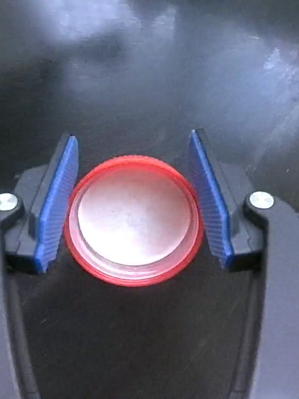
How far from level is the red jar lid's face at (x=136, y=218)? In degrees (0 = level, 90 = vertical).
10°

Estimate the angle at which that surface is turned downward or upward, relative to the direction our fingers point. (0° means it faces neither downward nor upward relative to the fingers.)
34° up

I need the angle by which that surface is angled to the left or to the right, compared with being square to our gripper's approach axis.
2° left

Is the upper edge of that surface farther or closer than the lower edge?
Closer

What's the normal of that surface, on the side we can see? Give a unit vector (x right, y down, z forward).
x=0.03, y=0.10, z=-0.99

